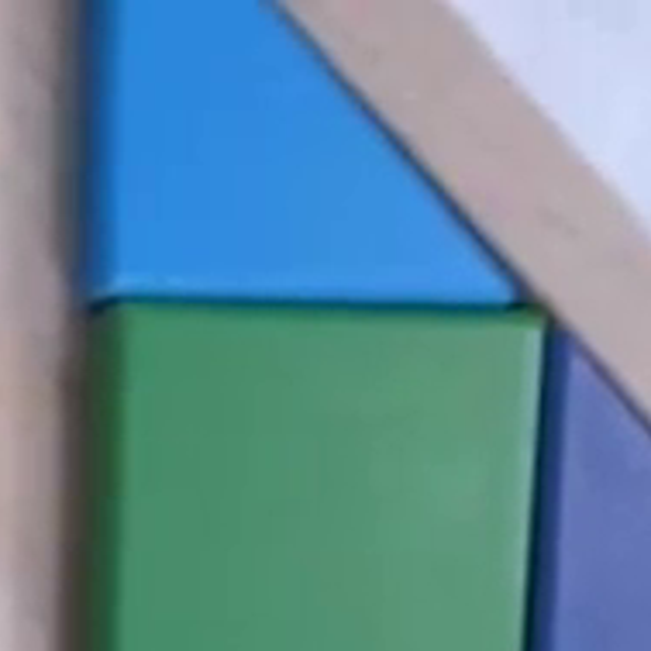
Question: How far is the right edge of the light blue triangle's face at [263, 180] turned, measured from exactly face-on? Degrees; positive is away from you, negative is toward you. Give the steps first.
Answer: Normal (right, down, forward): [0.33, -0.21, -0.92]
Result: 17

